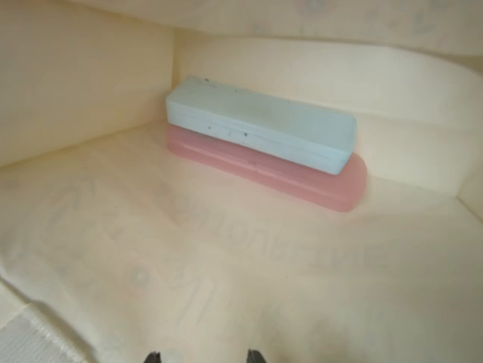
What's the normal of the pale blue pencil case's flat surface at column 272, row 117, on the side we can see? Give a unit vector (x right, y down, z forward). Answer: [0.08, -0.69, -0.72]
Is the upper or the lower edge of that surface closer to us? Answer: lower
